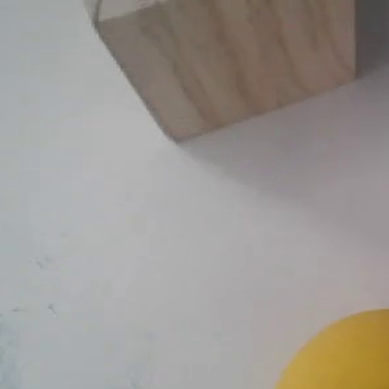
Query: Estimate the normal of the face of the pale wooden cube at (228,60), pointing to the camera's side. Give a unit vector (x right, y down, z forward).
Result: x=0.31, y=0.86, z=-0.40
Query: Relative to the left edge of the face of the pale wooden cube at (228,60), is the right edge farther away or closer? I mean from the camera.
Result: farther away
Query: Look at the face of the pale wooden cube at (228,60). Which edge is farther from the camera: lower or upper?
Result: the lower edge
